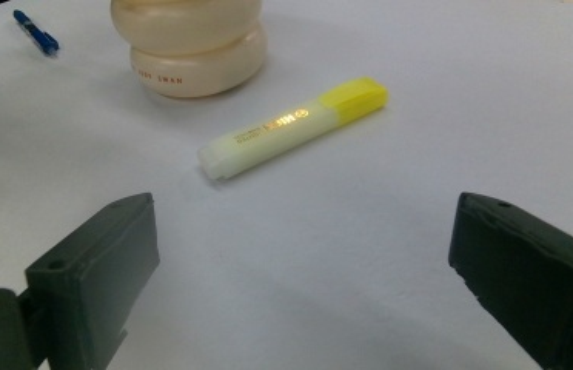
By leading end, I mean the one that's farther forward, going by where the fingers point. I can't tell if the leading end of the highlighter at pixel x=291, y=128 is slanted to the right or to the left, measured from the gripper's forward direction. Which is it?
Right
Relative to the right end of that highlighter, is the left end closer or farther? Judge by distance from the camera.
Closer
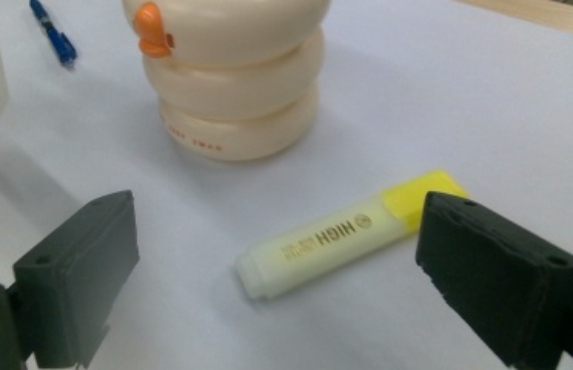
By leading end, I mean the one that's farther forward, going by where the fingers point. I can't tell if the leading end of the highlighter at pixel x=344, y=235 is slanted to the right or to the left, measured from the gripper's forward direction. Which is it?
Right
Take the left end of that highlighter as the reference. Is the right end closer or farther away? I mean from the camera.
Farther away
